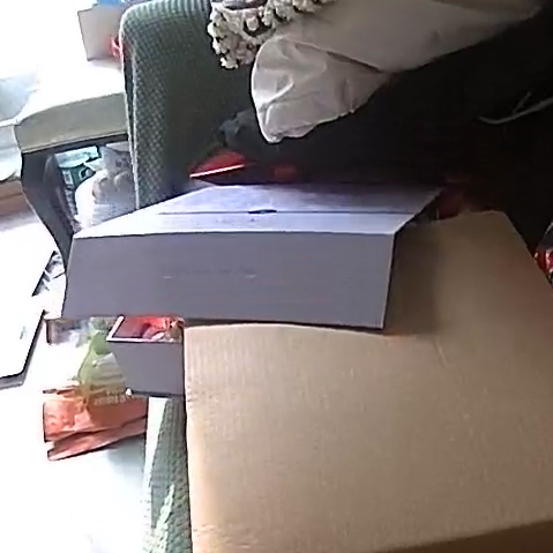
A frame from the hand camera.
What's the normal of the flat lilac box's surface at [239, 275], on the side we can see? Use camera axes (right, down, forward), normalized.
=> x=-0.34, y=-0.24, z=-0.91
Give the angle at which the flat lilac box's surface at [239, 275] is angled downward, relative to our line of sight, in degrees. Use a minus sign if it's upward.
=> -15
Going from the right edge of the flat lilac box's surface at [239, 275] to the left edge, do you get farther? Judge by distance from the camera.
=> yes
